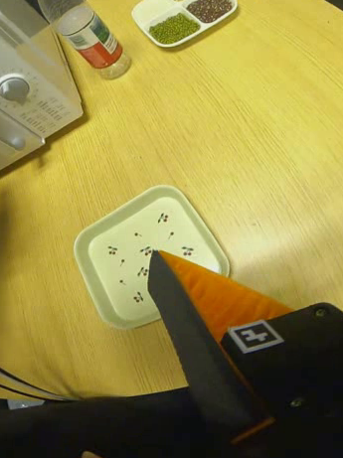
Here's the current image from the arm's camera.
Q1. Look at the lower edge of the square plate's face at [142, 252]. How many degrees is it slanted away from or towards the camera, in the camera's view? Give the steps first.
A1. Normal (right, down, forward): x=-0.29, y=-0.19, z=-0.94
Result: Towards by 8°

